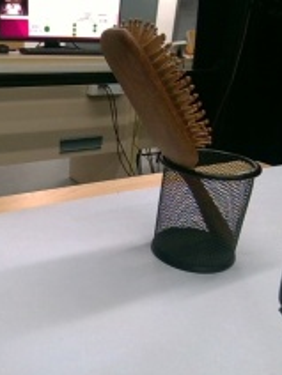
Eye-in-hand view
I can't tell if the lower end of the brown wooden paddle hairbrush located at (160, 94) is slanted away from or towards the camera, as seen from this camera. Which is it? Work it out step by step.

Ends: lower (196, 165); upper (121, 19)
Axis, upper to lower (right, down, forward): x=0.46, y=0.78, z=0.44
Result: away

